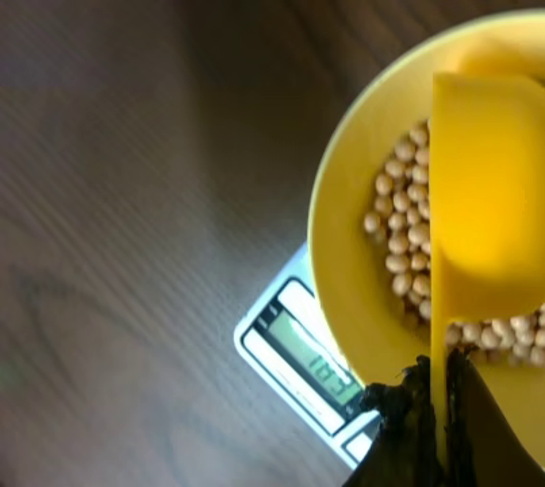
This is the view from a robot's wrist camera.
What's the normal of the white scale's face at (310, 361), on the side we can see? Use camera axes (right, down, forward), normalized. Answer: (-0.57, 0.29, -0.77)
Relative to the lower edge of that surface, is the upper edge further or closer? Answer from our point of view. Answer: closer
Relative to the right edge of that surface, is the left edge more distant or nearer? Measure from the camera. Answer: more distant
